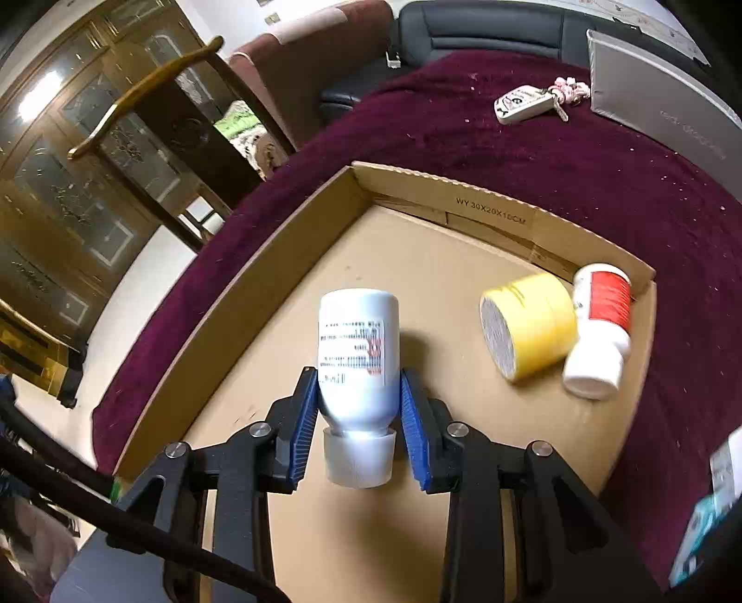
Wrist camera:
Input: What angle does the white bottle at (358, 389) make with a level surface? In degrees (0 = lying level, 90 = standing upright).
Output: 22°
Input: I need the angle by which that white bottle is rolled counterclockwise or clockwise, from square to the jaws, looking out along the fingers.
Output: 0°
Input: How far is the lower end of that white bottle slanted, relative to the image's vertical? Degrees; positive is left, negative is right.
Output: 0
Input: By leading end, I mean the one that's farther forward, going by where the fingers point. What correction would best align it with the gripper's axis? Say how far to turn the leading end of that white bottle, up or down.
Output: turn it down by 69°
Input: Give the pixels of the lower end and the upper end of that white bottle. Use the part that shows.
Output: (357, 487) and (359, 289)
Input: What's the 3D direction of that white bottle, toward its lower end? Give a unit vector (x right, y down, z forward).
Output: x=0.00, y=0.99, z=-0.11
